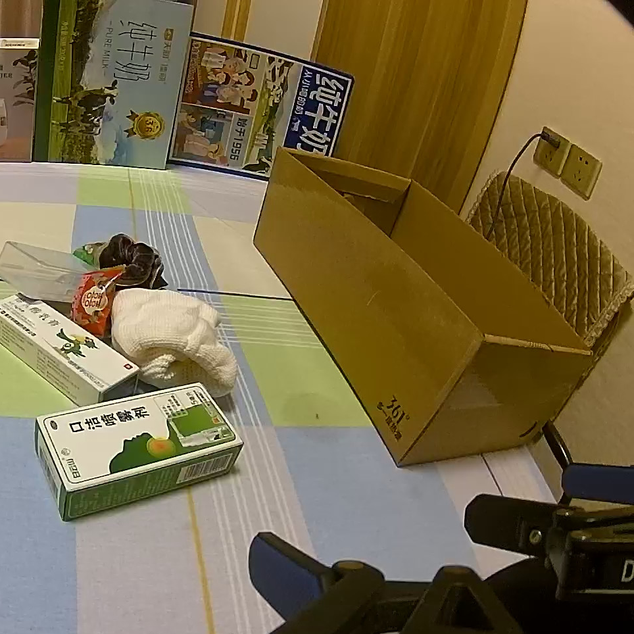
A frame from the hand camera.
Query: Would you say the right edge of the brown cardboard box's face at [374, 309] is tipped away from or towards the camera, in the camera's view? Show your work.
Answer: Normal (right, down, forward): x=-0.83, y=-0.01, z=-0.56
Result: Towards.
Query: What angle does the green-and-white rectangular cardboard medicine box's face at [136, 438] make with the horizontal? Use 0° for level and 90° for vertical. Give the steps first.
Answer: Normal (right, down, forward): x=0.38, y=-0.79, z=-0.47
Up: x=0.38, y=-0.79, z=-0.48
Result: 0 degrees.
